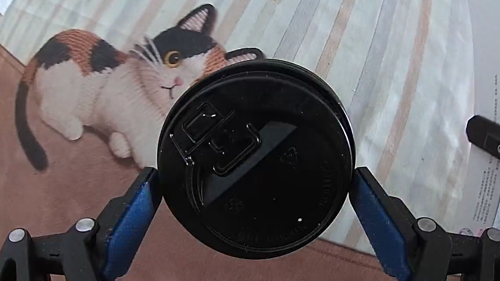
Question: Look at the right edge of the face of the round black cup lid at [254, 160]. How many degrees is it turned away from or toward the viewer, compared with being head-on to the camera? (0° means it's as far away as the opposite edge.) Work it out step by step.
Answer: Normal (right, down, forward): (-0.05, 0.24, -0.97)
Result: 2 deg toward.

